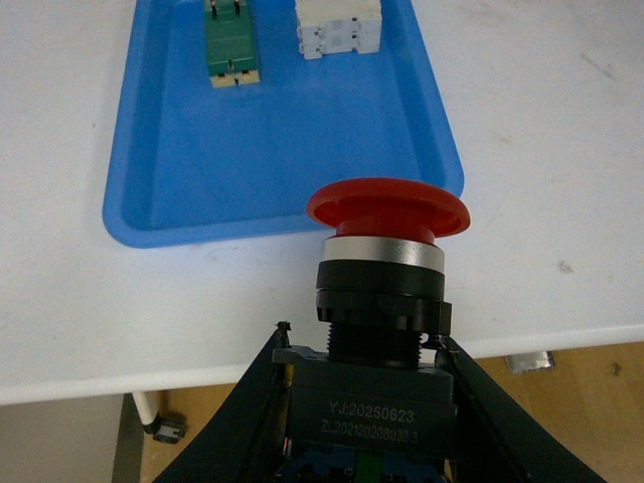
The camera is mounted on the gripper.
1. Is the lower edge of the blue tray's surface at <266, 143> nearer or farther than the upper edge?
nearer
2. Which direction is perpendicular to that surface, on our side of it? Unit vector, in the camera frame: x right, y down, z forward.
(-0.04, -0.43, -0.90)
